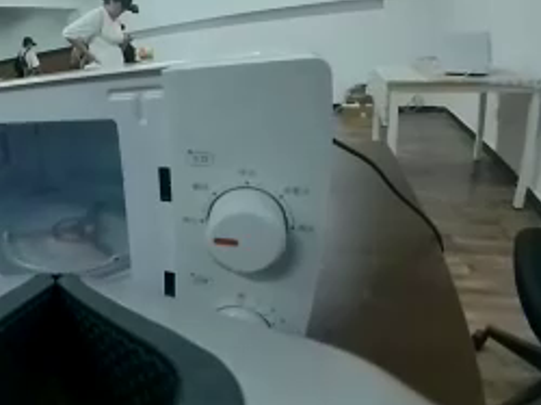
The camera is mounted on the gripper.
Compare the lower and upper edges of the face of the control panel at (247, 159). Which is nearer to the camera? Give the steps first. Normal (right, down, forward): x=-0.05, y=0.42, z=-0.91
Result: upper
